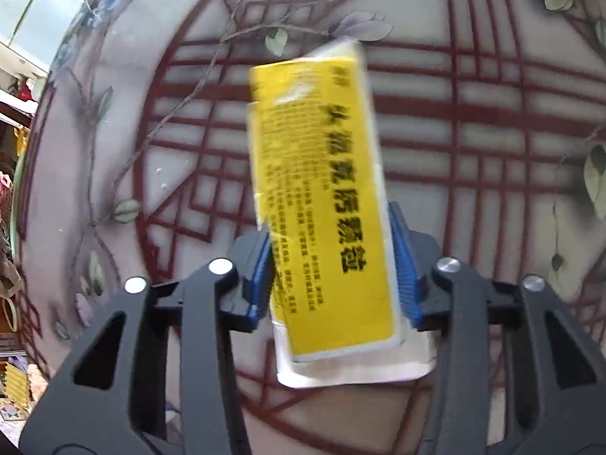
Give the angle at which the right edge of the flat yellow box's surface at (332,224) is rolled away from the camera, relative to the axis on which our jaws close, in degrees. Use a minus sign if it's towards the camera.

3

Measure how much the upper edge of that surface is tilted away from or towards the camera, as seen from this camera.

Towards by 2 degrees

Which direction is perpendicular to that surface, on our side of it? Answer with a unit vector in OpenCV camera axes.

x=-0.06, y=0.05, z=-1.00

